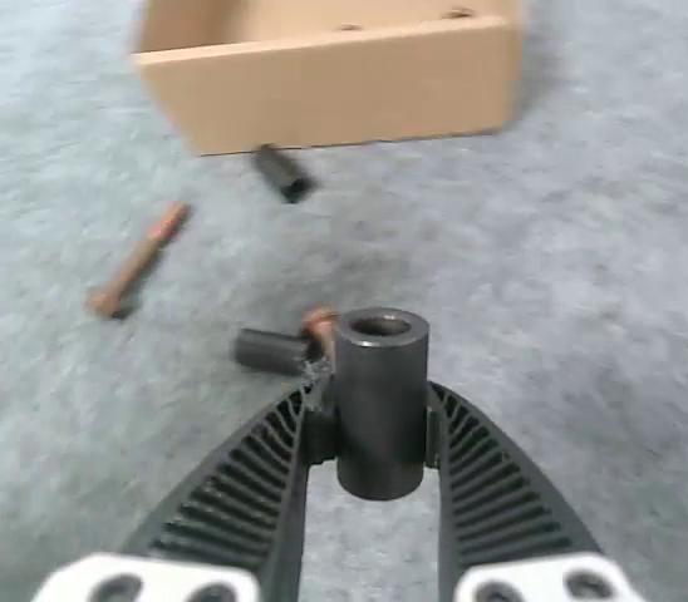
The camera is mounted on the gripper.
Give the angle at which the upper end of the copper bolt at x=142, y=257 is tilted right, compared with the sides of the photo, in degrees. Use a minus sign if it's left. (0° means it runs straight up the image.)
39
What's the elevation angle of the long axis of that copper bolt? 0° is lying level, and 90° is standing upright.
5 deg
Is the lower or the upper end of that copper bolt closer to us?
Lower
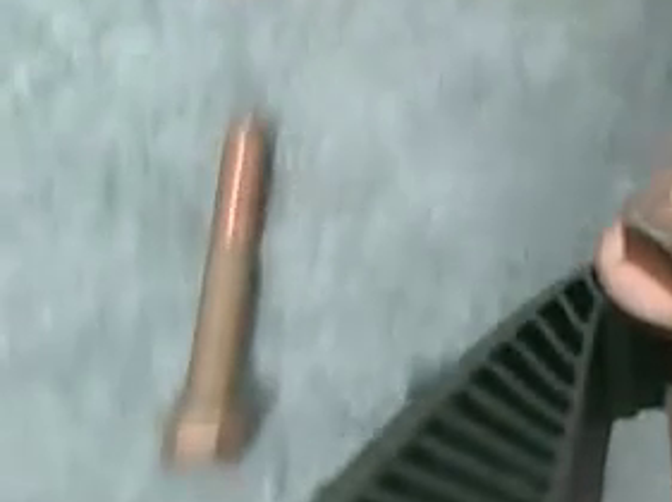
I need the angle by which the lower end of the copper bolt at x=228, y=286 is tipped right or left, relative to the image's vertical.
8 deg left
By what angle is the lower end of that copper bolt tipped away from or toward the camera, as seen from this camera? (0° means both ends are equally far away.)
13 deg toward
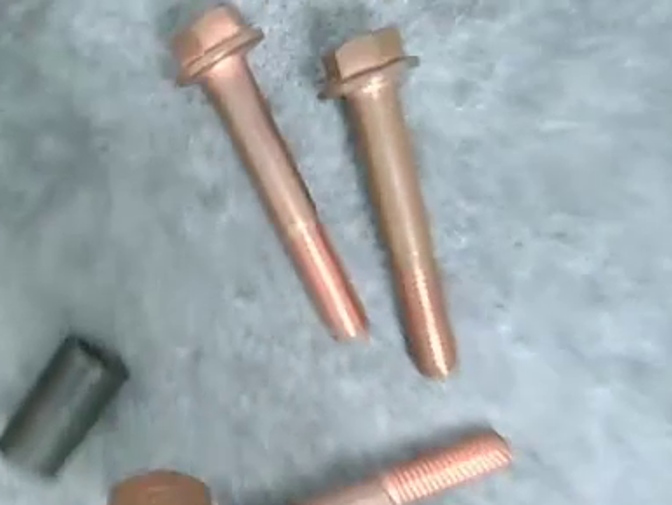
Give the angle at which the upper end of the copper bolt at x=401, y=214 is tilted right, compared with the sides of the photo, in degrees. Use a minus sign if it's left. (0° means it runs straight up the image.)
-13
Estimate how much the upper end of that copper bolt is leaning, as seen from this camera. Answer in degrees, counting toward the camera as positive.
10
